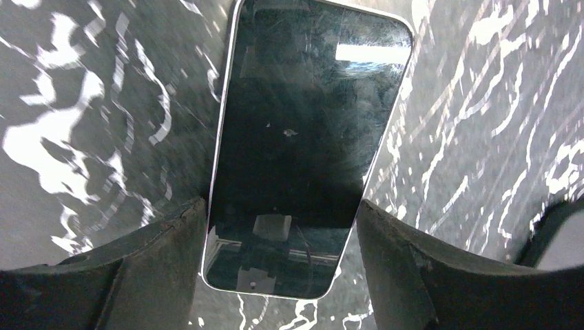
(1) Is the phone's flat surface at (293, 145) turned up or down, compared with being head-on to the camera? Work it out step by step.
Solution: Normal (right, down, forward): [0.15, 0.40, -0.90]
Result: down
